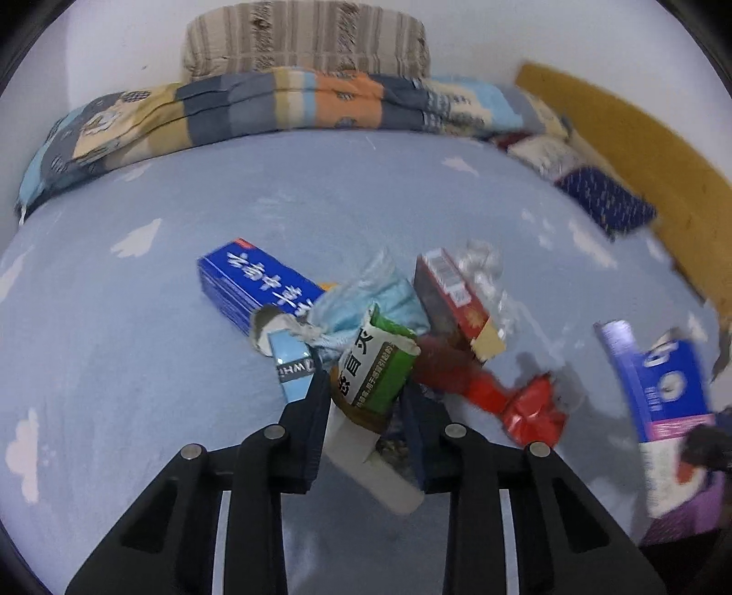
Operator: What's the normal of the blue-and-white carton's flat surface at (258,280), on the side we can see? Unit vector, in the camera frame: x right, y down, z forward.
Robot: x=0.21, y=-0.62, z=-0.75
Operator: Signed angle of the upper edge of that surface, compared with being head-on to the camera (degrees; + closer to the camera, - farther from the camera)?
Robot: -42
